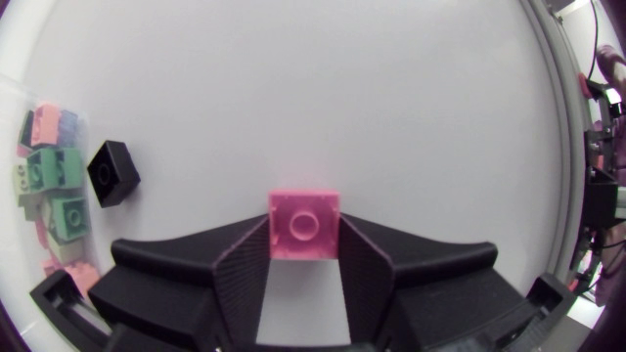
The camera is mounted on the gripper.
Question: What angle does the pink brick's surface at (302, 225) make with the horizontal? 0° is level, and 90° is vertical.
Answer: 2°.

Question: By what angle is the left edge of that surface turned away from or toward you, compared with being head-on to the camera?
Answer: 0°.

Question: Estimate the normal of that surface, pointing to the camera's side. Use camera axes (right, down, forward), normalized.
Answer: [0.05, 0.01, -1.00]

